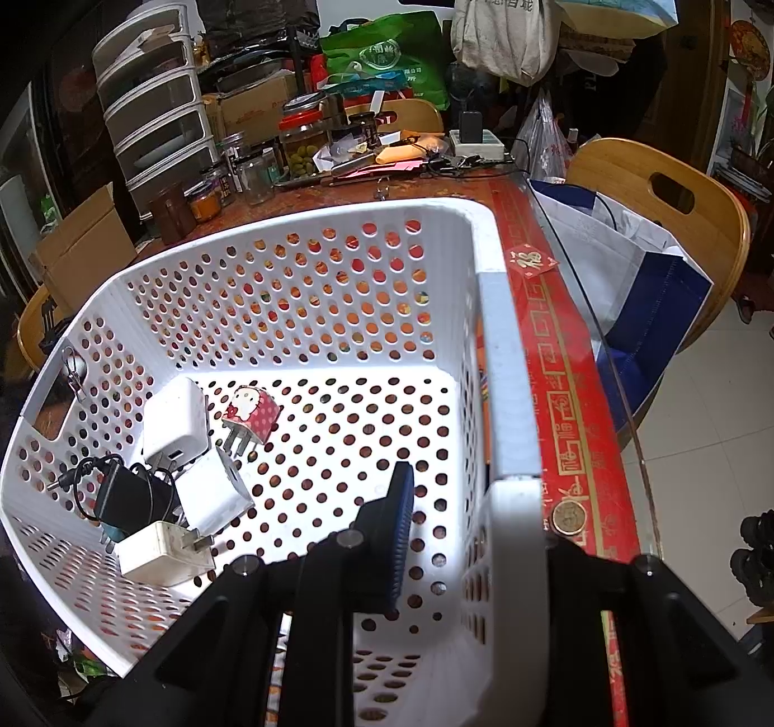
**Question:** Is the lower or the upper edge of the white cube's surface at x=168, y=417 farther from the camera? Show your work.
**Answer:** Normal (right, down, forward): x=-0.19, y=-0.59, z=-0.78
Result: the upper edge

